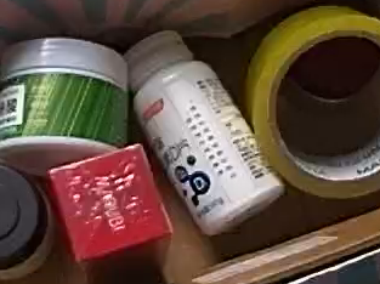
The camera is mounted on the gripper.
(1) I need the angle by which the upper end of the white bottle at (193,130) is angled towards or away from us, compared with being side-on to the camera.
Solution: away by 17°
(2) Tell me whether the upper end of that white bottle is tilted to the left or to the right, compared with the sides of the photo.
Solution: left
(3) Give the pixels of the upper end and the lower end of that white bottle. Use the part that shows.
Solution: (146,38) and (241,222)
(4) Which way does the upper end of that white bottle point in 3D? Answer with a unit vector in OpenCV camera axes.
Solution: [-0.44, -0.86, 0.28]
